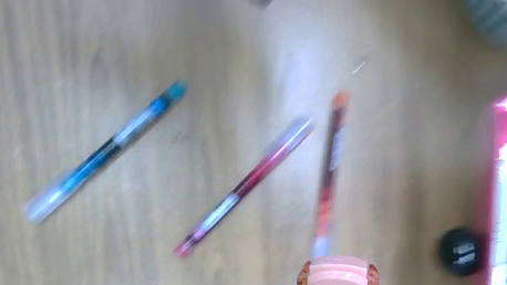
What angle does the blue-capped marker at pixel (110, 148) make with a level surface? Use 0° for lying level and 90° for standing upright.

0 deg.

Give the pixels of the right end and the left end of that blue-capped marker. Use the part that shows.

(185, 85) and (27, 218)

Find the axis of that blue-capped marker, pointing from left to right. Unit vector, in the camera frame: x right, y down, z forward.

x=0.75, y=-0.65, z=0.10

